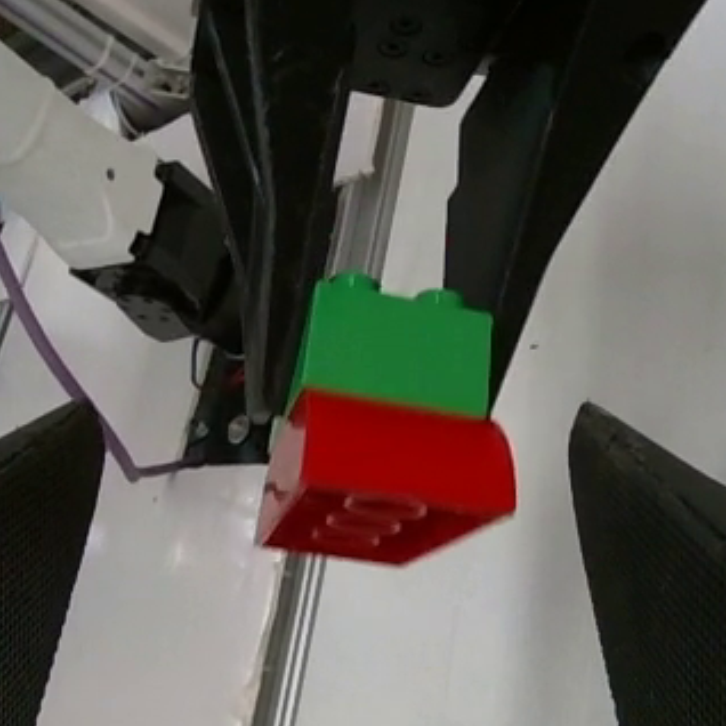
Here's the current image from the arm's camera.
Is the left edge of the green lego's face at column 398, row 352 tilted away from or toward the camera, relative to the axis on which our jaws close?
toward
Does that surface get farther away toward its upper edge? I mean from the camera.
yes
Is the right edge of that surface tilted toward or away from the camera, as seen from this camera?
away
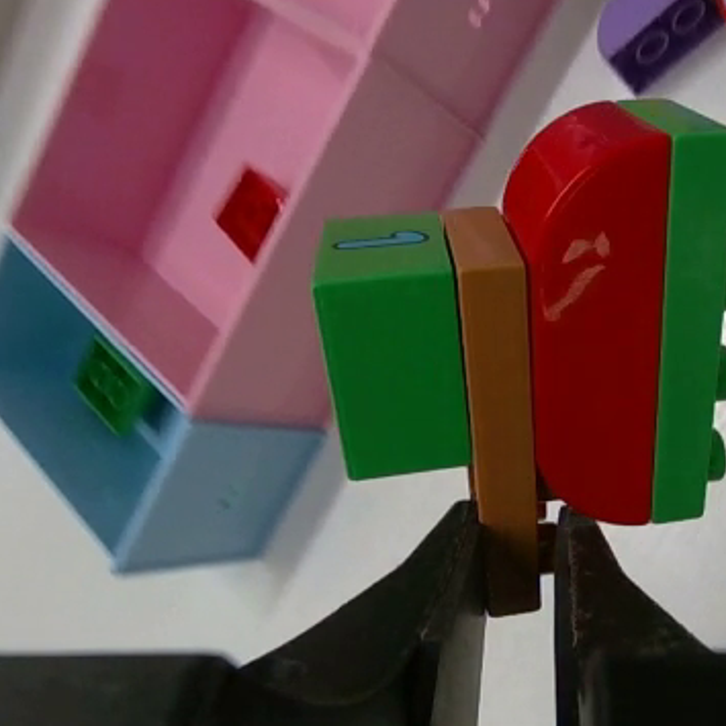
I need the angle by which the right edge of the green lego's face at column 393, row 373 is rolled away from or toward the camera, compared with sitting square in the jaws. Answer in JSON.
{"direction": "away", "degrees": 11}
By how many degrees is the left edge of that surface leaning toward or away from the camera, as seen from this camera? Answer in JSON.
{"direction": "none", "degrees": 0}
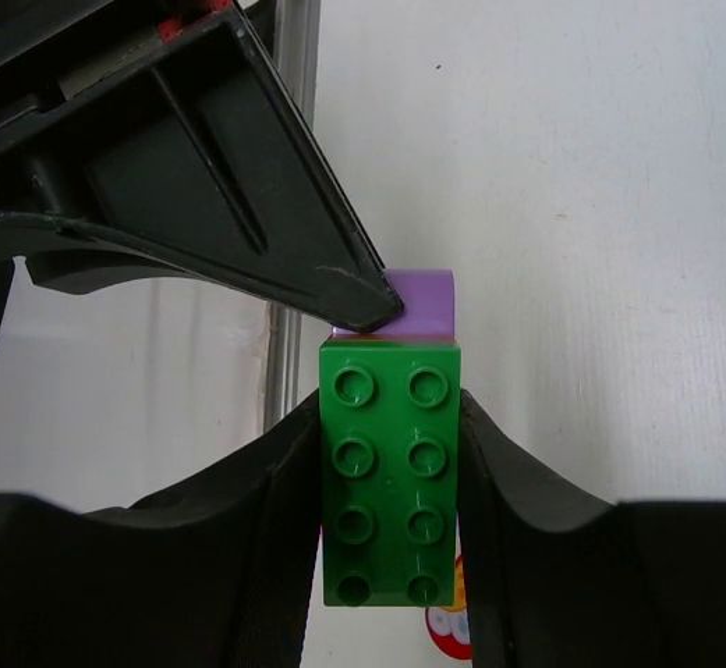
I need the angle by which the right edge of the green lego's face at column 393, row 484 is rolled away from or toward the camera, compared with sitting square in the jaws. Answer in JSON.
{"direction": "toward", "degrees": 2}
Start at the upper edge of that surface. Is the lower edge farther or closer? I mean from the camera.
farther
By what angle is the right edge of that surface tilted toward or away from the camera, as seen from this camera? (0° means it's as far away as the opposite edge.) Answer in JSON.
{"direction": "toward", "degrees": 5}
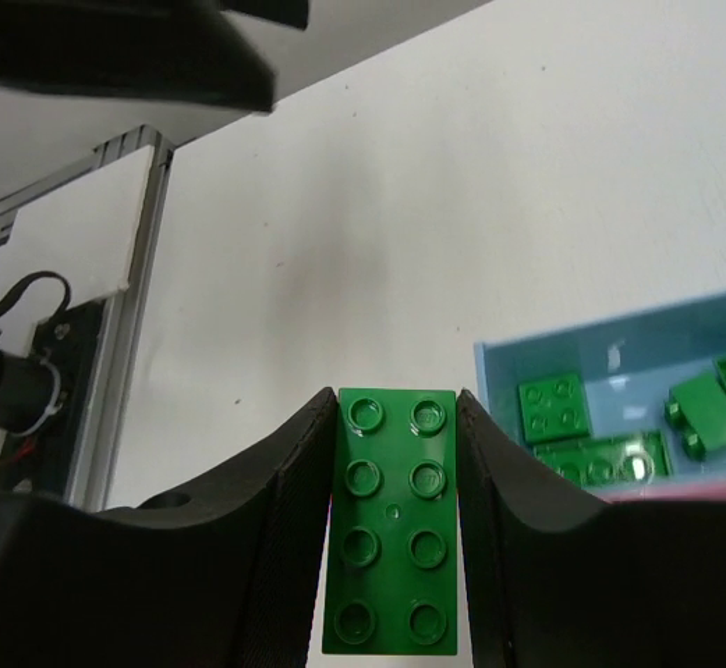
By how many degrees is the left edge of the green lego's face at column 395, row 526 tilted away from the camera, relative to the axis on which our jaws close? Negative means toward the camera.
-1
